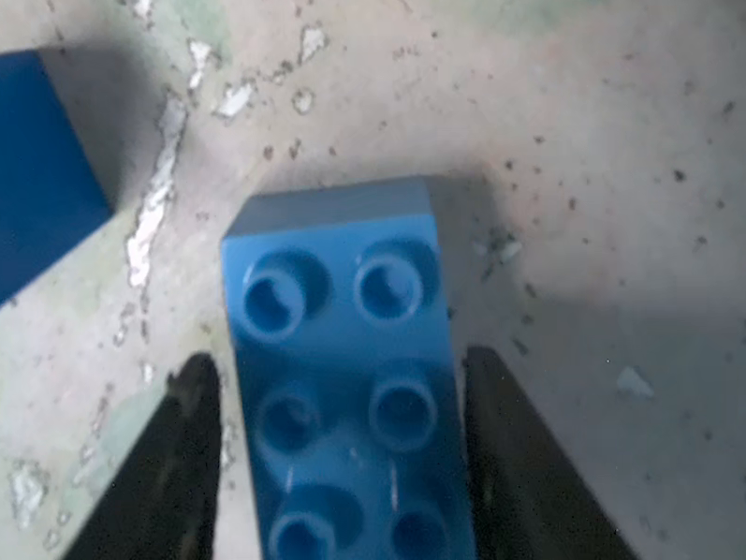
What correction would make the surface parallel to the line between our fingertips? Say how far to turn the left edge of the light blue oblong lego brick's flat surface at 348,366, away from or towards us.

turn it towards us by 5 degrees

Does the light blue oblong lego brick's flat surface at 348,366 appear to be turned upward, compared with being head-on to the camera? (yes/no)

no

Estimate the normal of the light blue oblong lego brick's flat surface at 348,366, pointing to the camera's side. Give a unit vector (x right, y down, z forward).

[-0.03, 0.34, -0.94]

